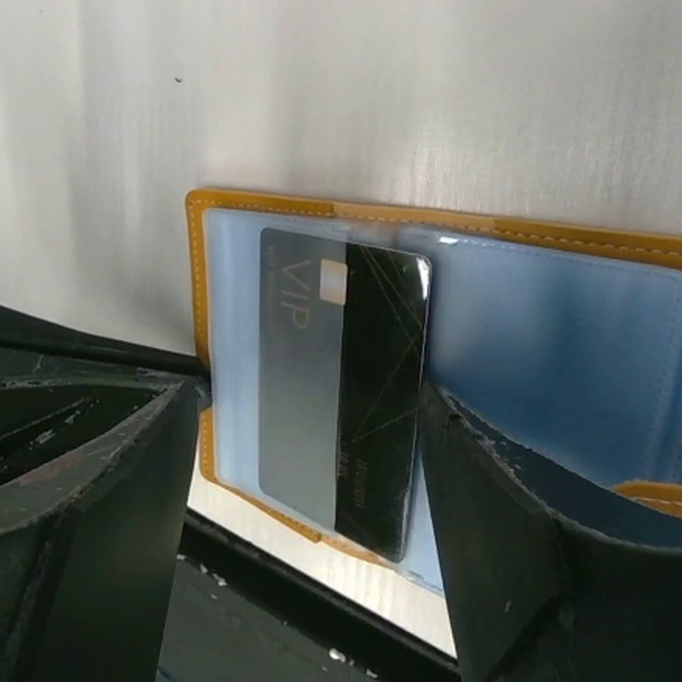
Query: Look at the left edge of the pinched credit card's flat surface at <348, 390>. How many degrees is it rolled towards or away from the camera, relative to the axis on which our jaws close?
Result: Away by 38 deg.
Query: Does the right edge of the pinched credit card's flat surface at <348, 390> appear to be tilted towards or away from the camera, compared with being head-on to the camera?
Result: Towards.
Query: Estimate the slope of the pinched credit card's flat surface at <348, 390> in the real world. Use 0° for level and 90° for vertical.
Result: 1 deg.
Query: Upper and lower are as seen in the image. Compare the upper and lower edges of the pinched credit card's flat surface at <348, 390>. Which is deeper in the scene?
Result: Lower.
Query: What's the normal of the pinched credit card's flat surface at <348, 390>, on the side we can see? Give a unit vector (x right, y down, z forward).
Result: x=-0.59, y=0.23, z=-0.78
